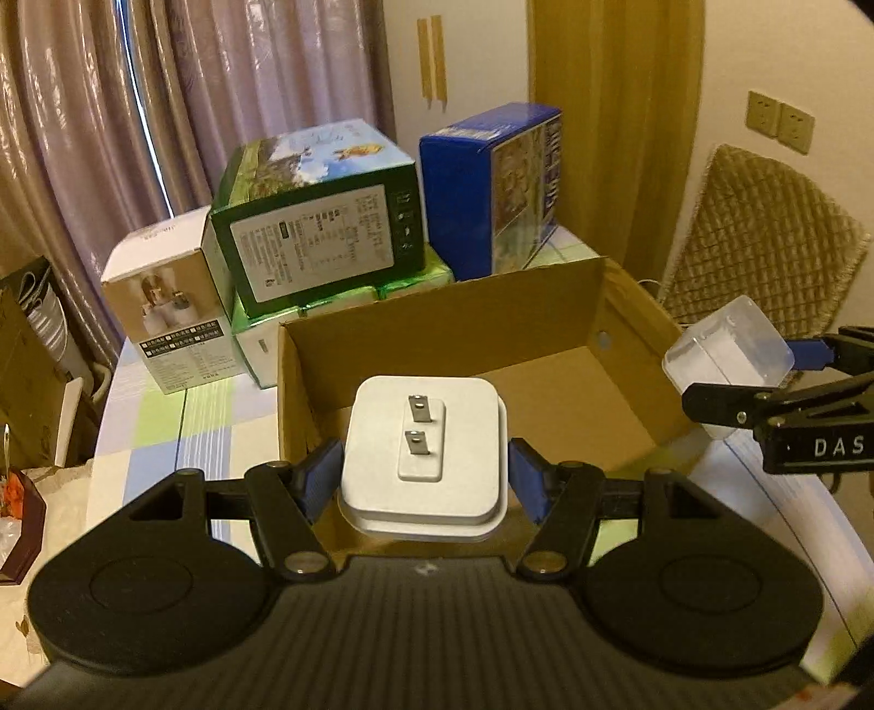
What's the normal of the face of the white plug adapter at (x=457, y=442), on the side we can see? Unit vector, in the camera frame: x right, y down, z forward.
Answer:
[-0.02, -0.64, -0.77]
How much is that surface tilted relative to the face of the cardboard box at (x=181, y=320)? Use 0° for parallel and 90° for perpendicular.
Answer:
83°.
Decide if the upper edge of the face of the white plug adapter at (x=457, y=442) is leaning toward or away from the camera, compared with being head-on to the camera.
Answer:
Away from the camera.
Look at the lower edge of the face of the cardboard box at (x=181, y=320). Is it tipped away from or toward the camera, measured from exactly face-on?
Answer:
Away from the camera.
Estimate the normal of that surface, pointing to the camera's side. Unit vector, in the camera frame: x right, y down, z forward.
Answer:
[0.36, 0.63, -0.69]
